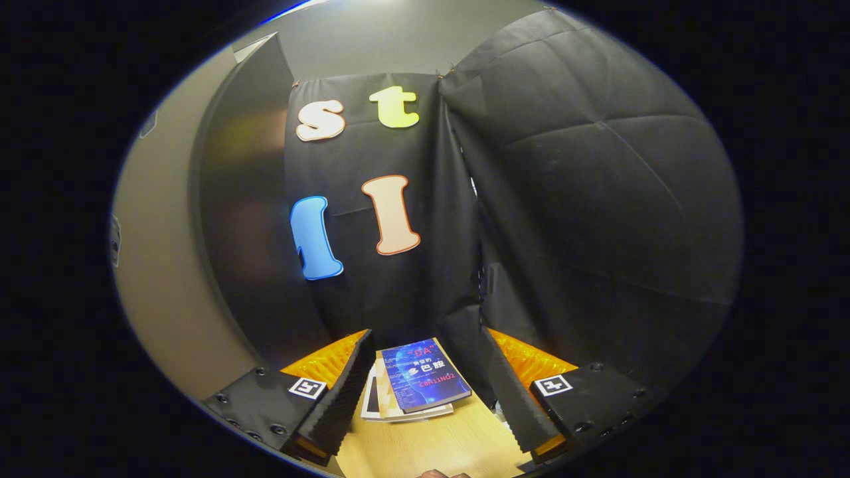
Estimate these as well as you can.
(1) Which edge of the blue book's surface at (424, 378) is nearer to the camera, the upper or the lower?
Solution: lower
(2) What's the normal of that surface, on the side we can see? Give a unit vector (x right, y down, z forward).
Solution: x=-0.20, y=-0.96, z=-0.20
